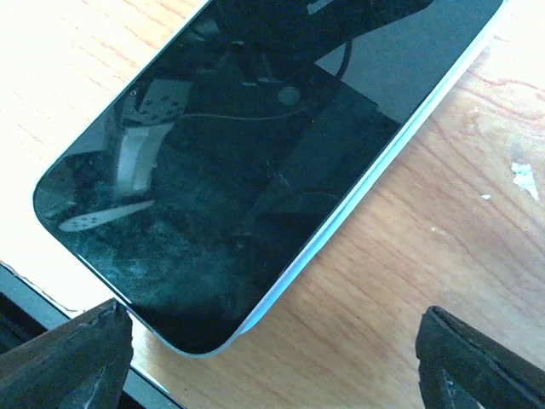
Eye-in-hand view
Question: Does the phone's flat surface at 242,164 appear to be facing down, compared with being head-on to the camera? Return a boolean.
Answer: False

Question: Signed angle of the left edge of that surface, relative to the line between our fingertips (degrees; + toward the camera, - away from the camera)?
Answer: 0

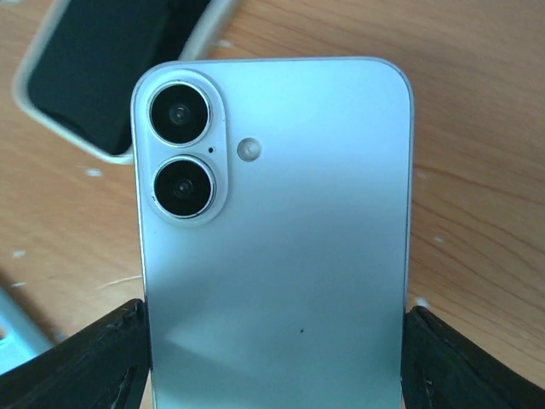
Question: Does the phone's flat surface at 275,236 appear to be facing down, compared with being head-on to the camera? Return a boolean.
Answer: True

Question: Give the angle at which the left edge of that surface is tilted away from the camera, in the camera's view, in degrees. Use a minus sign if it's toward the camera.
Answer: 0

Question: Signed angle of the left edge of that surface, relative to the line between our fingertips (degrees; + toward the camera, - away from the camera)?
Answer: 0

